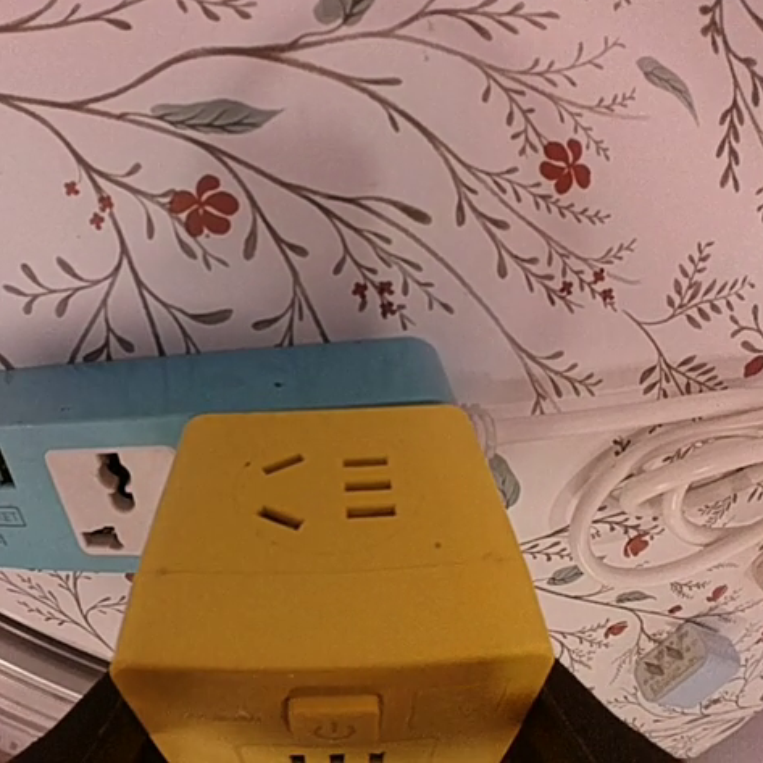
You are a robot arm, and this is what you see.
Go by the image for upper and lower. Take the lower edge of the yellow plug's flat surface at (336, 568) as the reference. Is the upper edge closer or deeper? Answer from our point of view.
deeper
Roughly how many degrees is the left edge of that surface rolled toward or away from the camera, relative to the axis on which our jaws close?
0°
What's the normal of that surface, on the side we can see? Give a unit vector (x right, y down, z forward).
x=0.02, y=-0.86, z=-0.50
